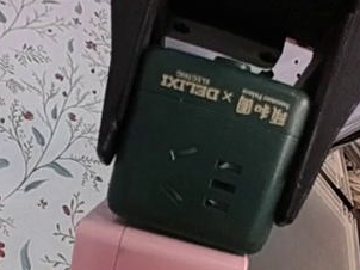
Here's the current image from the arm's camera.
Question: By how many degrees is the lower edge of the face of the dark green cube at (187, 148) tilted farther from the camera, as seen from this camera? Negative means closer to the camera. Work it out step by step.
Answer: Normal (right, down, forward): [-0.05, 0.11, -0.99]
Result: 8

